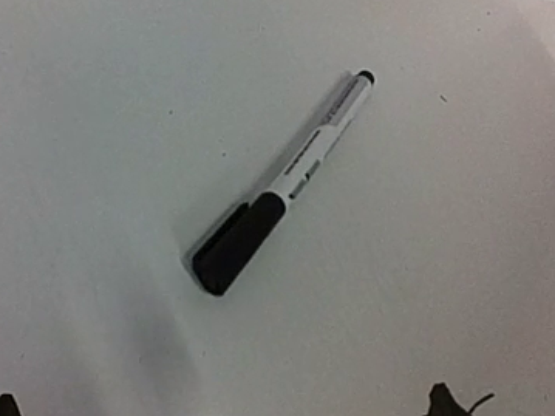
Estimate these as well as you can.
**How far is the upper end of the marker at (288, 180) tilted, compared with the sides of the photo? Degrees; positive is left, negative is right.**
-39

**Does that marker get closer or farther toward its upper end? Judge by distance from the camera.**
Farther

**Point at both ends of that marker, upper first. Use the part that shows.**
(373, 74) and (200, 285)

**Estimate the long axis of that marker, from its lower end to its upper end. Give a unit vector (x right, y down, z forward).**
[0.47, -0.59, 0.65]

